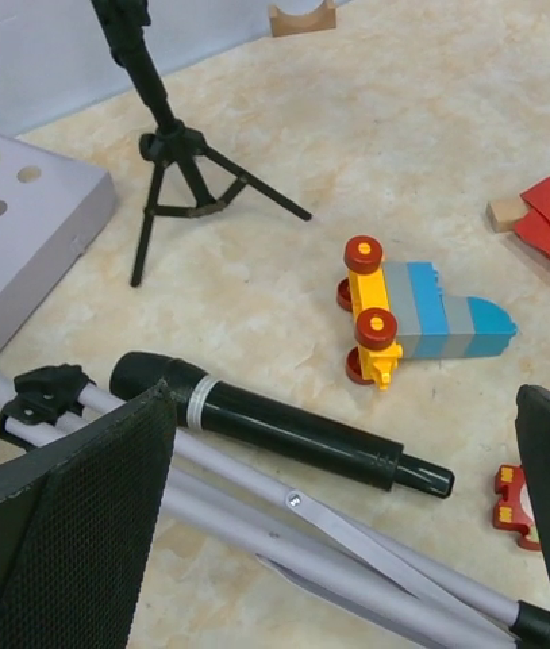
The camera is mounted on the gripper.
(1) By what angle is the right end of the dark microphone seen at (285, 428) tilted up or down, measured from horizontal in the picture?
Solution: 20 degrees down.
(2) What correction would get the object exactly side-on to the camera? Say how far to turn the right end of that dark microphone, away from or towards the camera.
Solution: Turn it 13 degrees away from the camera.
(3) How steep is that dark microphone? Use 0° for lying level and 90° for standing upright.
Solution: 4 degrees.
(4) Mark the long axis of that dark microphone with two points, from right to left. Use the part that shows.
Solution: (451, 490) and (116, 365)
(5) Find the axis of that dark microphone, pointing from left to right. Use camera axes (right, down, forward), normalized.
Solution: [0.91, 0.31, -0.28]
